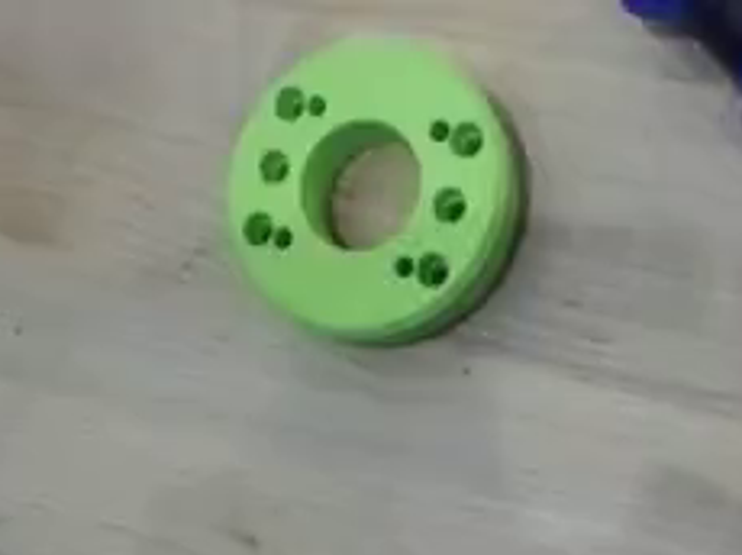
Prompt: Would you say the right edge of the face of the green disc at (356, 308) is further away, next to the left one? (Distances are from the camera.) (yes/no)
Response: no

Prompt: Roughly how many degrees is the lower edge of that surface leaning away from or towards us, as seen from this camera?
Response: towards by 12 deg

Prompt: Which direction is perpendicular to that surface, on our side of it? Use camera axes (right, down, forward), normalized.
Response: (-0.36, -0.22, -0.91)

